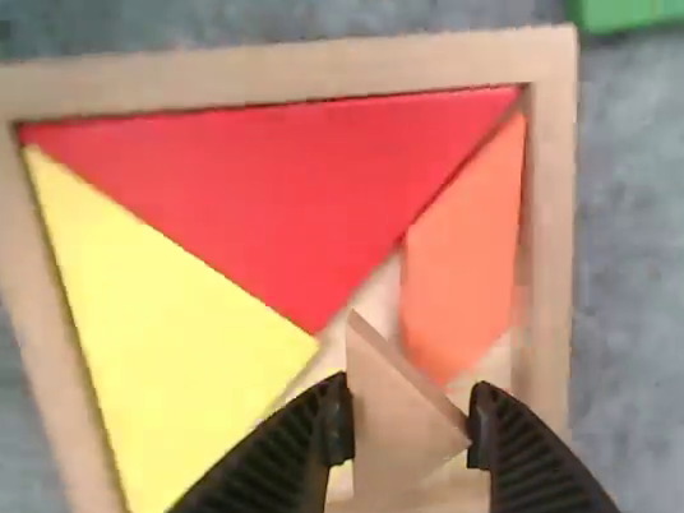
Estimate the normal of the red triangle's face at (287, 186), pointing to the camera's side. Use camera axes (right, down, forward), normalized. [0.12, 0.26, -0.96]
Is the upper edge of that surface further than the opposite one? no
